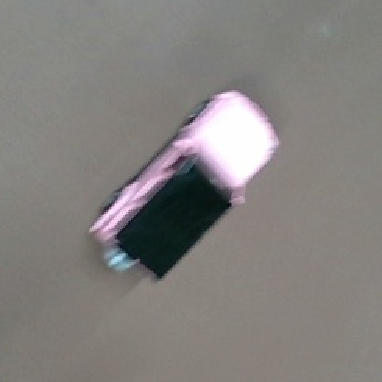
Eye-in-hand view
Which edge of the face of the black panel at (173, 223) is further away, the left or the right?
Right

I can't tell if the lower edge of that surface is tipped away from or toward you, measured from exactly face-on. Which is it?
Away

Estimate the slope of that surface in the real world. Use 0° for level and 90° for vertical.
4 degrees

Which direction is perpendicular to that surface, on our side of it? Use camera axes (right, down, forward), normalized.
(0.22, 0.24, -0.95)

